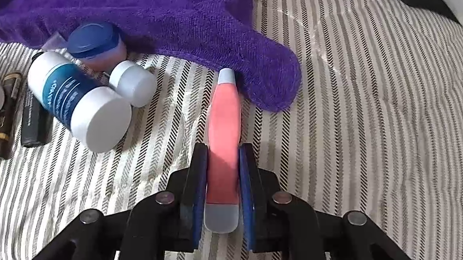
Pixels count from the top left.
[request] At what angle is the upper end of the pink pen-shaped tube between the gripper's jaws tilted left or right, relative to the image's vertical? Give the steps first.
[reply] Ends: upper (226, 68); lower (220, 233)
Result: right by 2°
